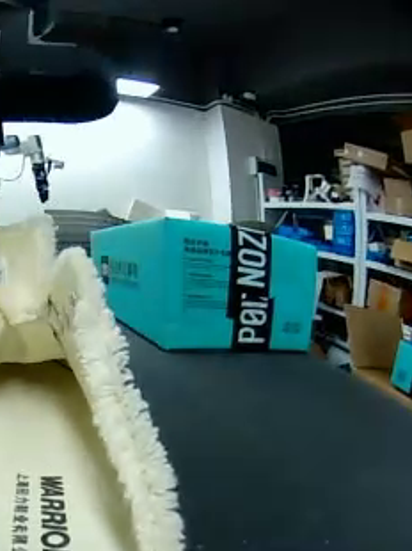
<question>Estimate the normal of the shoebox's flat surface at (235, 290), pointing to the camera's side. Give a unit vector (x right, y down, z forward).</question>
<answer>[0.49, 0.10, -0.87]</answer>
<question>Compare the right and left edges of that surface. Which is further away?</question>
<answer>right</answer>
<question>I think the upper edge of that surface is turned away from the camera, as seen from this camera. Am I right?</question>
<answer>no</answer>
